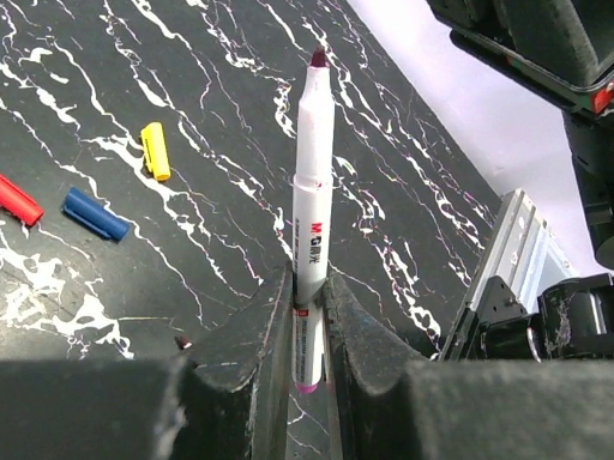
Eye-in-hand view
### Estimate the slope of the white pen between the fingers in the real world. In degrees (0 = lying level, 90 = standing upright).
50 deg.

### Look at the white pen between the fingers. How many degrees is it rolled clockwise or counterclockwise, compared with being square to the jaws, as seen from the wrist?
CW by 2 deg.

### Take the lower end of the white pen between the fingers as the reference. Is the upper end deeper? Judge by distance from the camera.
Nope.

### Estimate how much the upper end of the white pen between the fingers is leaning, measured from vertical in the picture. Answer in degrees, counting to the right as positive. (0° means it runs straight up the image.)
3

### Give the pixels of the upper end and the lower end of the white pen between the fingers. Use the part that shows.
(320, 47) and (304, 392)

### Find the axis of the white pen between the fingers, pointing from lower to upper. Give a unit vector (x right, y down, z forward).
(0.03, -0.76, -0.65)

